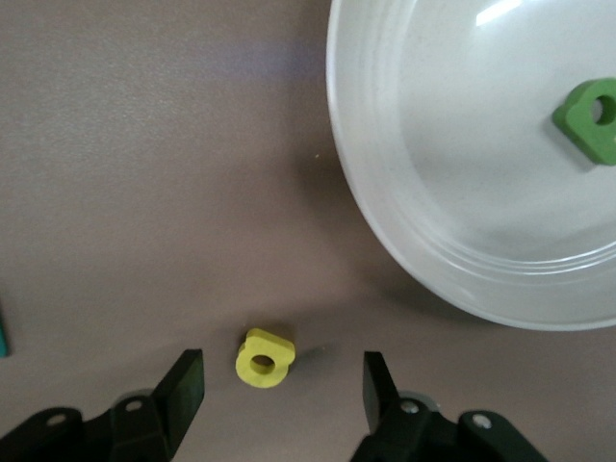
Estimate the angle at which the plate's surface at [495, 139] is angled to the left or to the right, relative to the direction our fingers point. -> 3 degrees to the right
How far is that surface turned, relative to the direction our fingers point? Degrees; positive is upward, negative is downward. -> -7
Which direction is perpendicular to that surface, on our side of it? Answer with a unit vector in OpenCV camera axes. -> [0.06, 0.23, -0.97]
